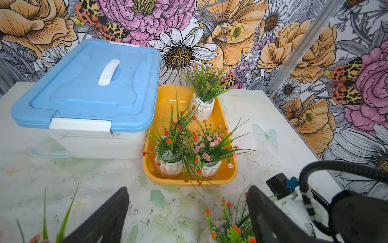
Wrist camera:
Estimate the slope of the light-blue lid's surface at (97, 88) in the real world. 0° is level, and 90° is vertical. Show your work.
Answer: Normal (right, down, forward): (0.20, -0.66, -0.73)
Up: (0.20, -0.66, -0.73)
Result: 0 degrees.
